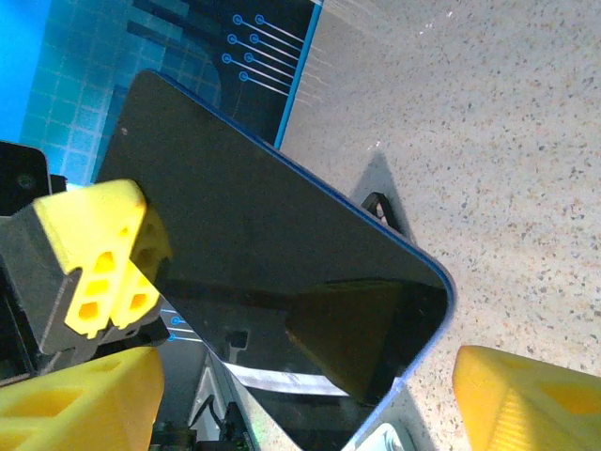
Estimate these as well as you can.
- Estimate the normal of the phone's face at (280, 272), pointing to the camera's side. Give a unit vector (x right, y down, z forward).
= (-0.51, -0.02, -0.86)
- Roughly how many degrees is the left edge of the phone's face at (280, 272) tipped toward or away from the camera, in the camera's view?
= 34 degrees away
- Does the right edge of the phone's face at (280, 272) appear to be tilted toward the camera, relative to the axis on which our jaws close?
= yes
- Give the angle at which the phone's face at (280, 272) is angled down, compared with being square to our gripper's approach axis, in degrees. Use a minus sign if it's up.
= -28
